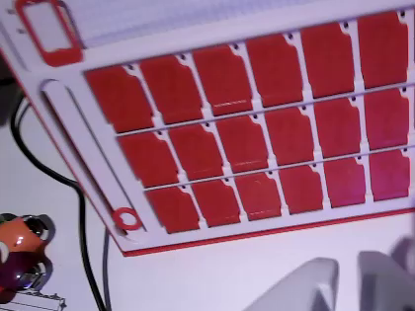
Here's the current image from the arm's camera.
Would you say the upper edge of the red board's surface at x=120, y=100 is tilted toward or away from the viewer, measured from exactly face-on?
toward the viewer

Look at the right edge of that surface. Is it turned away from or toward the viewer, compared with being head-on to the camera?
toward the viewer

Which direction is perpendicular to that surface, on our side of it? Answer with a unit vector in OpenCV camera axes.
(-0.22, 0.39, -0.90)

